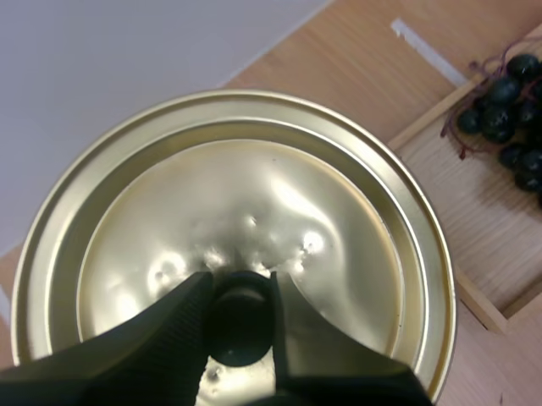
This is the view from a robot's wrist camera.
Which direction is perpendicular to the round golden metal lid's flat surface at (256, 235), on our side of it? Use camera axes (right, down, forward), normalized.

[-0.01, -0.03, -1.00]

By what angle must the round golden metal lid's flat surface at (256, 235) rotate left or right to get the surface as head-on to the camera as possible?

turn it right by 3 degrees

